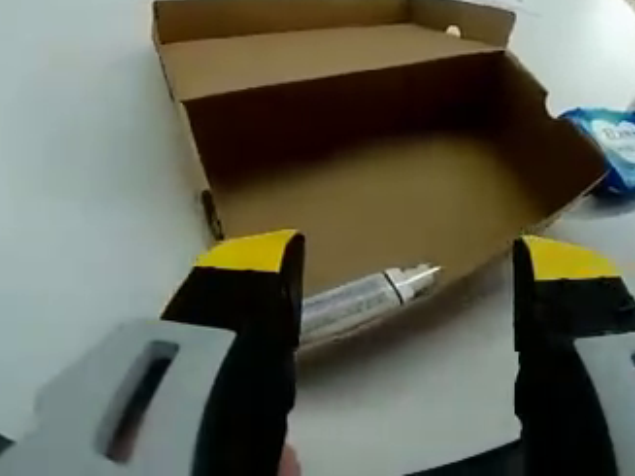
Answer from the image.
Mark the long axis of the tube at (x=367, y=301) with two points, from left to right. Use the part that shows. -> (x=292, y=327) and (x=440, y=269)
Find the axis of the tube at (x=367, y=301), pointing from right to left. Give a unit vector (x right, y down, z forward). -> [-0.90, 0.28, -0.34]
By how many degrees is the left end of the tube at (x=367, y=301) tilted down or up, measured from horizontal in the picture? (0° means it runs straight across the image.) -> down by 22°
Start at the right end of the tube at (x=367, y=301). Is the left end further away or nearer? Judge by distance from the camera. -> nearer
